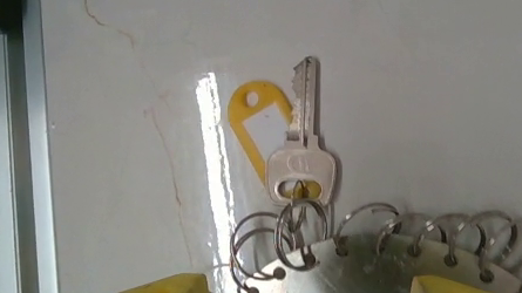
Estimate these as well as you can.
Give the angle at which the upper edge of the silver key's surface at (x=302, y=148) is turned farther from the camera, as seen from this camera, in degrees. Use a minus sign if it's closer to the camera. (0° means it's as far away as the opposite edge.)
3
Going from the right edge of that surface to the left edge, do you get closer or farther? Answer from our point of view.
farther
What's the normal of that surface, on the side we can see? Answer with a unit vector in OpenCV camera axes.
x=-0.30, y=-0.06, z=-0.95
